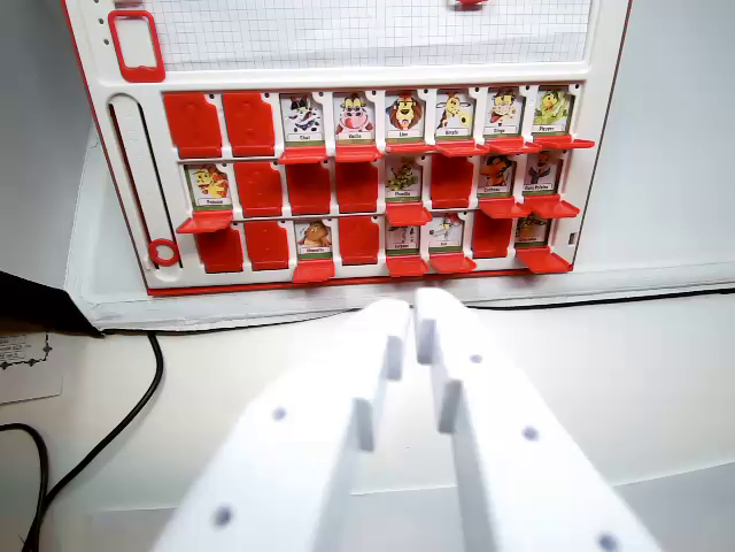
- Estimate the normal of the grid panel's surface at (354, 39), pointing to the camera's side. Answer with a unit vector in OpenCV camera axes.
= [0.06, 0.46, -0.88]
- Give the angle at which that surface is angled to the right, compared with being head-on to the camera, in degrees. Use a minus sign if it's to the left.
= 2
